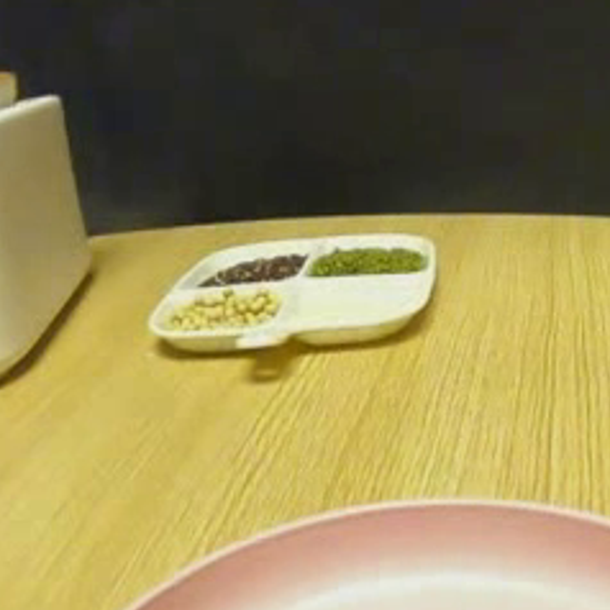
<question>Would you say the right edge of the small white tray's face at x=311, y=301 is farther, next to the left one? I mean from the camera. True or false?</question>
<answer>False.</answer>
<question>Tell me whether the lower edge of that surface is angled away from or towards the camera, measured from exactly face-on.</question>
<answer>Towards.</answer>
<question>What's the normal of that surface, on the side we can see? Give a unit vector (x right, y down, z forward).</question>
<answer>x=-0.13, y=-0.92, z=-0.37</answer>
